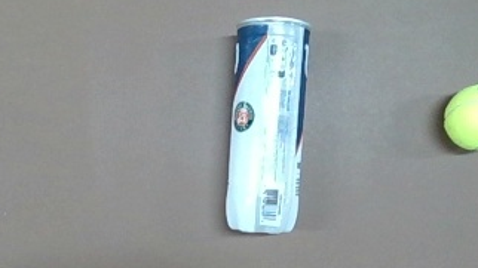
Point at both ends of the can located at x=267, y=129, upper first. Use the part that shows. x=272, y=16 and x=263, y=233
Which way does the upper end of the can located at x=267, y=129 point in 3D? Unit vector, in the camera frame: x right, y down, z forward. [0.03, -1.00, 0.05]
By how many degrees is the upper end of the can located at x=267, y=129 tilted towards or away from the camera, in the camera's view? 4° away
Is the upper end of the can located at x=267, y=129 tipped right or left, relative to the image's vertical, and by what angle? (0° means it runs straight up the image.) 2° right
